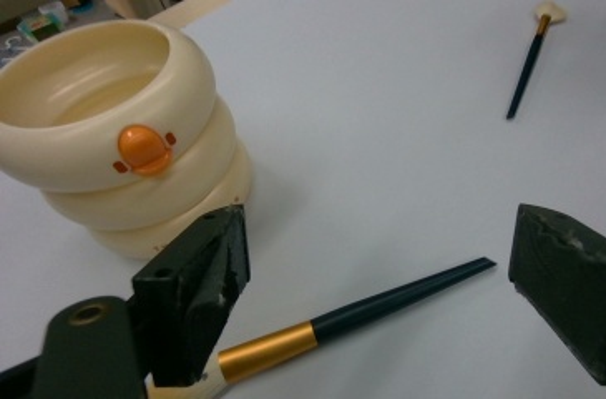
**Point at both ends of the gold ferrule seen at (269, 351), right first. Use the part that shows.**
(314, 333) and (221, 371)

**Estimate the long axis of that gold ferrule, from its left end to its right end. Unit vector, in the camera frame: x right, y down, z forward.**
[0.94, -0.32, 0.07]

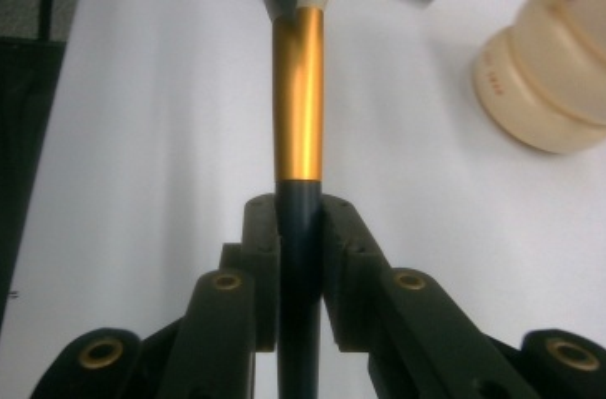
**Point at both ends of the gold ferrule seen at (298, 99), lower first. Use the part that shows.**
(297, 180) and (299, 7)

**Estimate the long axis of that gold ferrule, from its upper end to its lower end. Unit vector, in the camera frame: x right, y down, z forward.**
[-0.01, 1.00, -0.02]

